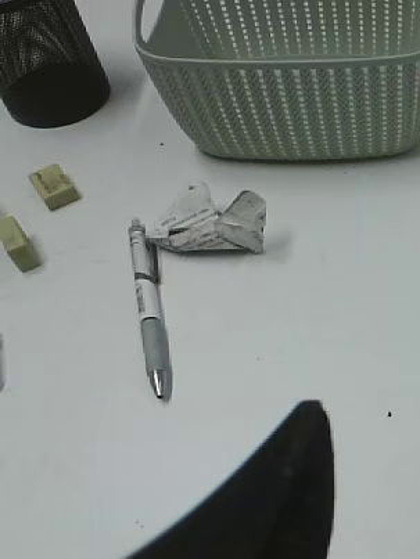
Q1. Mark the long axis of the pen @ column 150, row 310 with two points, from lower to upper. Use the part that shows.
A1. column 162, row 399 and column 137, row 219

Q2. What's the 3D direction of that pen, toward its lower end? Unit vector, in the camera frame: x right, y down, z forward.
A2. (0.14, 0.69, -0.71)

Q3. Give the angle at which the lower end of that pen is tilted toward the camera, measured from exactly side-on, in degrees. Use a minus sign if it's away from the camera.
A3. 44

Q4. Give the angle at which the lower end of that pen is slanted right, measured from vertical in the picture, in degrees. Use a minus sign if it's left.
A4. 8

